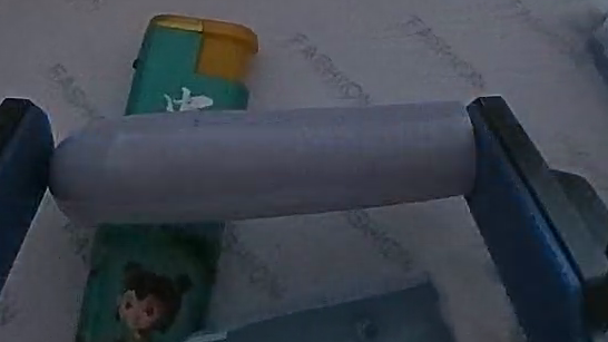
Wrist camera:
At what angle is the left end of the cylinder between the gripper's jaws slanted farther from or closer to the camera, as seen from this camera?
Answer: 3 degrees closer
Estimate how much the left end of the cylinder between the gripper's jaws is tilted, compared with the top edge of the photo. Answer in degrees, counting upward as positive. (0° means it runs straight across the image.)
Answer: -4
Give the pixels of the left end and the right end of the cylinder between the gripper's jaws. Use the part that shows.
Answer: 50,174 and 475,144
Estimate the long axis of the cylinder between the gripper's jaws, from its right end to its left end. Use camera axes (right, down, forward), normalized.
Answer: (-0.99, 0.08, -0.11)
